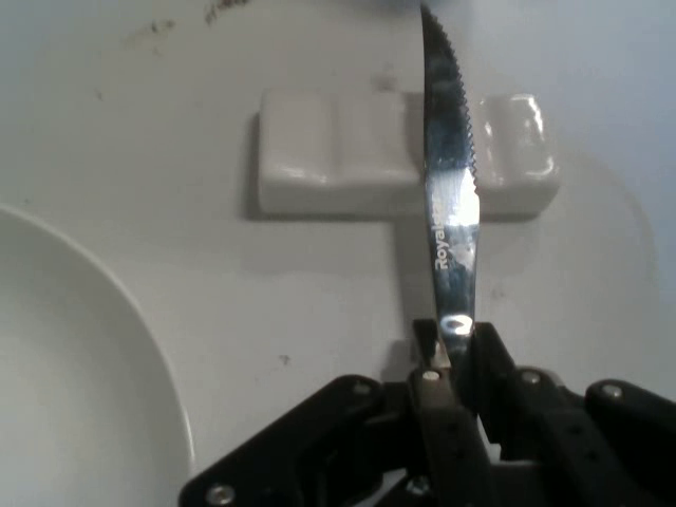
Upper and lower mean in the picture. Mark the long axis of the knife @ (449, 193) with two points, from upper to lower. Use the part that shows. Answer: (439, 2) and (461, 373)
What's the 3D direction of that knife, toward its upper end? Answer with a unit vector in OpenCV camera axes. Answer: [-0.01, -0.97, 0.26]
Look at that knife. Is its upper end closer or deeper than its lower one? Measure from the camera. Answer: Deeper.
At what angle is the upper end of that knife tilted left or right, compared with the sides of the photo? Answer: Left by 3°.
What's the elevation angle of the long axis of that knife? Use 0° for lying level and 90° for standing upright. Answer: 7°.
